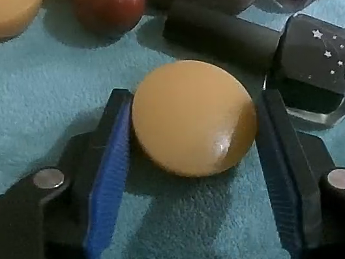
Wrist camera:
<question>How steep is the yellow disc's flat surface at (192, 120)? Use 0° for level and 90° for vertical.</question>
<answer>8 deg.</answer>
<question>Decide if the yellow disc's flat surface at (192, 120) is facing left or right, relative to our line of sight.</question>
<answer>Right.</answer>
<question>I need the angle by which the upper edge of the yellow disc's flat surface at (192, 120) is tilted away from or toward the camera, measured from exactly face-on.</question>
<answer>Away from the camera by 18 deg.</answer>
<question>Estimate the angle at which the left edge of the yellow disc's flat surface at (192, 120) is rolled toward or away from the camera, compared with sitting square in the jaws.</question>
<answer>Toward the camera by 9 deg.</answer>
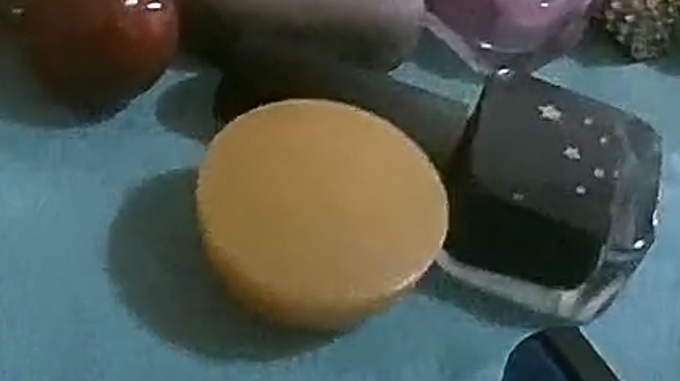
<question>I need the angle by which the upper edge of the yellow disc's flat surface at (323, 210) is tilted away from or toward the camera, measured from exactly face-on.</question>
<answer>Away from the camera by 36 deg.</answer>
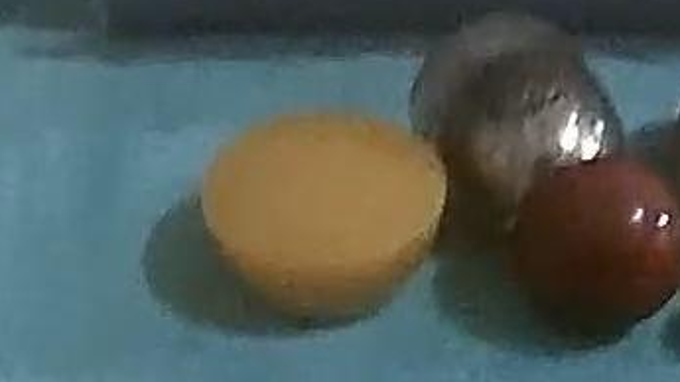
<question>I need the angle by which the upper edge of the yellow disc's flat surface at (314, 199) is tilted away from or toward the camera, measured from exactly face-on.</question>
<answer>Away from the camera by 45 deg.</answer>
